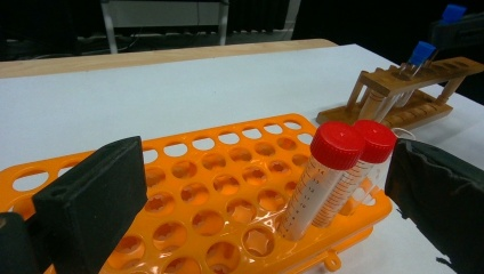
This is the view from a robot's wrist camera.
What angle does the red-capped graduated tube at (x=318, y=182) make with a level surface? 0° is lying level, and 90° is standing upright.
89 degrees
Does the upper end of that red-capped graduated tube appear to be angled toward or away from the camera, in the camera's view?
Toward
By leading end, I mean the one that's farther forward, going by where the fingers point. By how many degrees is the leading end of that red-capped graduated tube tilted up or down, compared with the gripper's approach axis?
Down by 67 degrees
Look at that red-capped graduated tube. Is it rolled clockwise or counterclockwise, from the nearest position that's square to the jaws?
Clockwise
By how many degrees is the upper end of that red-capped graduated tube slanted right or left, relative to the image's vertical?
Right by 29 degrees
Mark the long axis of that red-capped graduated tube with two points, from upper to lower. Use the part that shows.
(x=349, y=125) and (x=286, y=239)
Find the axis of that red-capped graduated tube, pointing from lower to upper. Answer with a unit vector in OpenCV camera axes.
x=0.15, y=-0.75, z=-0.64
